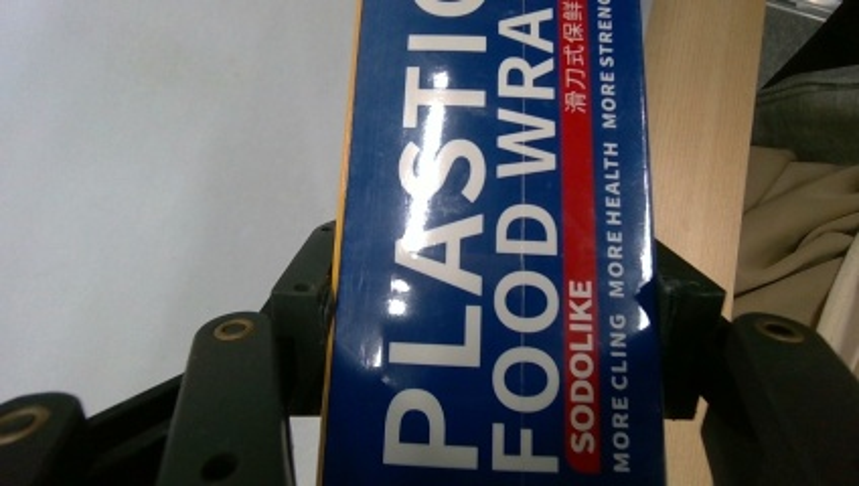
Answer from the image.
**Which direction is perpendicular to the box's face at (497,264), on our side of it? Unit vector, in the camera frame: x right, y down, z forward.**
x=-0.05, y=-0.20, z=-0.98

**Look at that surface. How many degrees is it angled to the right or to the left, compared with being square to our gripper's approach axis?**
3 degrees to the left

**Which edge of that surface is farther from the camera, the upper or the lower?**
the upper edge

